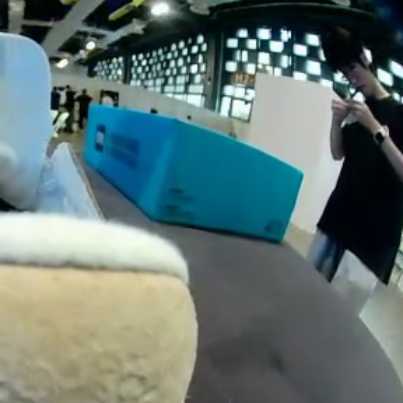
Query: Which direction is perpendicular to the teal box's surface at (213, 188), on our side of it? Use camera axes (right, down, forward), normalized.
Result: [0.54, 0.38, -0.75]
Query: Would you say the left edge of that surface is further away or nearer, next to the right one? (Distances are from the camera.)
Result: Nearer
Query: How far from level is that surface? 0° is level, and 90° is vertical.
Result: 89 degrees
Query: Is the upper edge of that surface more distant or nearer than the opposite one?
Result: Nearer
